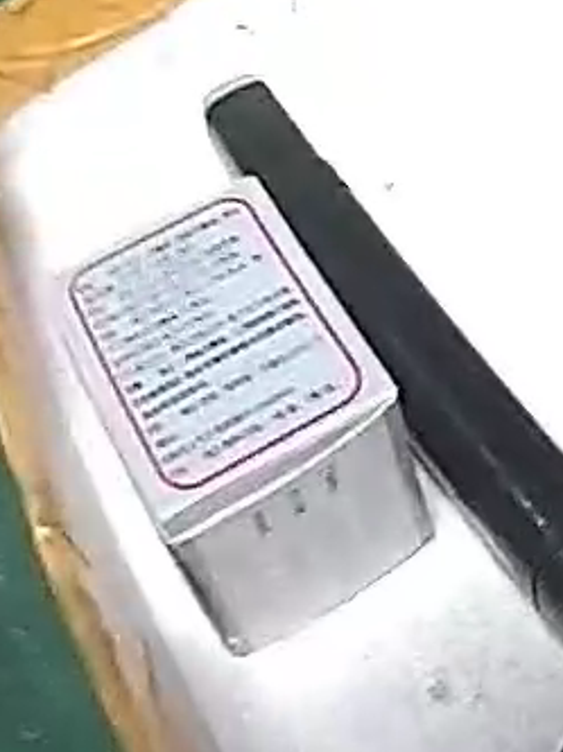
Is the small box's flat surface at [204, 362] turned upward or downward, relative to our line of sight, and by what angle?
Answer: up by 38°
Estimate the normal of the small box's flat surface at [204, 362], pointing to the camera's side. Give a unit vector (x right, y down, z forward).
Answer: (-0.25, -0.58, -0.78)
